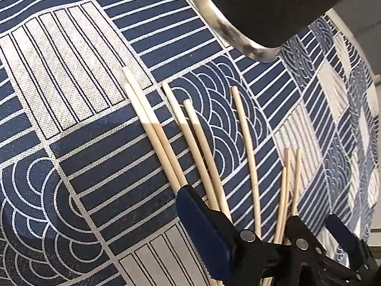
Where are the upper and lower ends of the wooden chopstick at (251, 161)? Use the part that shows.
(233, 86) and (257, 238)
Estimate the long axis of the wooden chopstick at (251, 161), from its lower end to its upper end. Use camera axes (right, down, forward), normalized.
[-0.23, -0.97, 0.00]
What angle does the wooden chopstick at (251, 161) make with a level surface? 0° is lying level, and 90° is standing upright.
0°
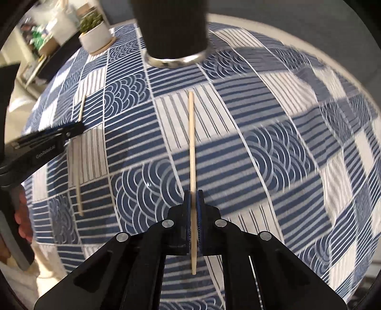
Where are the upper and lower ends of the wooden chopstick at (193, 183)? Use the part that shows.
(190, 91) and (194, 274)
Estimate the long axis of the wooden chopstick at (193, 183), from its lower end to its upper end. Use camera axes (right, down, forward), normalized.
[-0.02, -0.94, 0.35]
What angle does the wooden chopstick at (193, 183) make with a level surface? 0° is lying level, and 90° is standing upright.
3°
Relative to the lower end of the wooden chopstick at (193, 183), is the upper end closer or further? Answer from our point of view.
further
